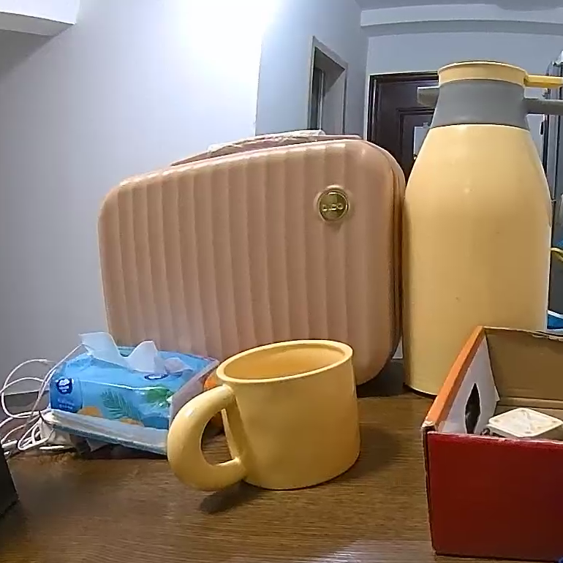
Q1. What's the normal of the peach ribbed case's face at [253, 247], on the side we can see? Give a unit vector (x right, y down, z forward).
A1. [-0.32, 0.14, -0.94]

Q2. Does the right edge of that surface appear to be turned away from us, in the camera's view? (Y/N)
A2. N

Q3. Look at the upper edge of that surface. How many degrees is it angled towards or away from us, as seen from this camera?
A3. 5 deg towards

